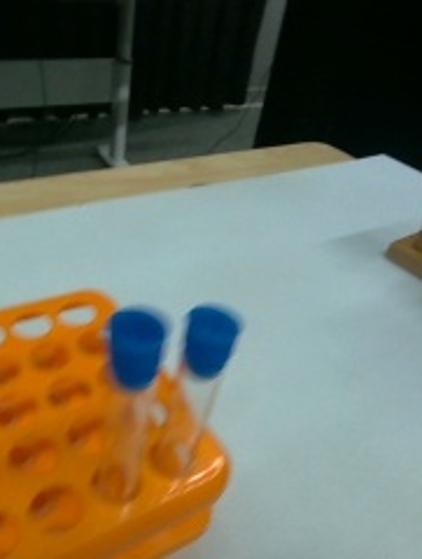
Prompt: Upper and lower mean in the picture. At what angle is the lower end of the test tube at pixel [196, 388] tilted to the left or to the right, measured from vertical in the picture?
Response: 16° to the left

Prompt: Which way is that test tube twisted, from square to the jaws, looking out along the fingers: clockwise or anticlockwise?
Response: clockwise

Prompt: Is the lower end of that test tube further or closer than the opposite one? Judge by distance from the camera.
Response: further

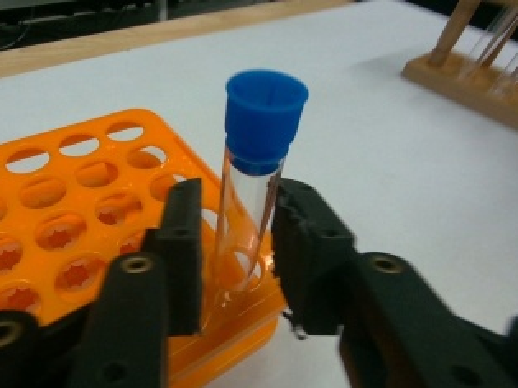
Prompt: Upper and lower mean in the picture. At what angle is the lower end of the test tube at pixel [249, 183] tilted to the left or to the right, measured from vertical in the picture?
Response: 11° to the left

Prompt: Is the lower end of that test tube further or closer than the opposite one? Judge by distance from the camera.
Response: further

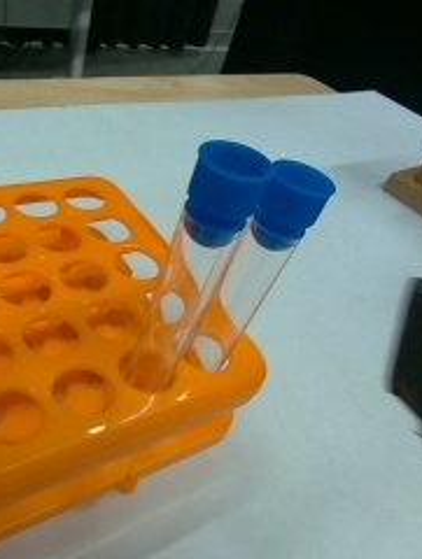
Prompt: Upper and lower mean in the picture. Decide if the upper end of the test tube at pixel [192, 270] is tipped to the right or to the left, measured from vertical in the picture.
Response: to the right

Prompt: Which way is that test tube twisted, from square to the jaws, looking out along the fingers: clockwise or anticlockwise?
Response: clockwise

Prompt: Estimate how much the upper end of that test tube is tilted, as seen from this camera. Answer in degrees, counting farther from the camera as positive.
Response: -48

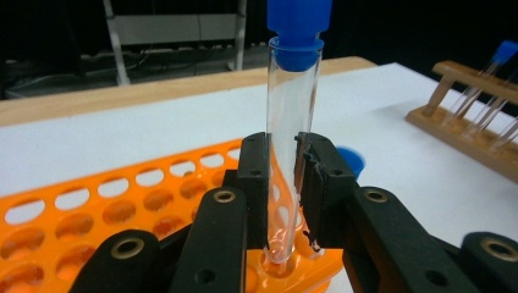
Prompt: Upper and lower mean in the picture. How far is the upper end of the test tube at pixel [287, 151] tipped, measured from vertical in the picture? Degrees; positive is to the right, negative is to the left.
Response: 4

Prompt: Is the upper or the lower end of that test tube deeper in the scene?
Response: the lower end

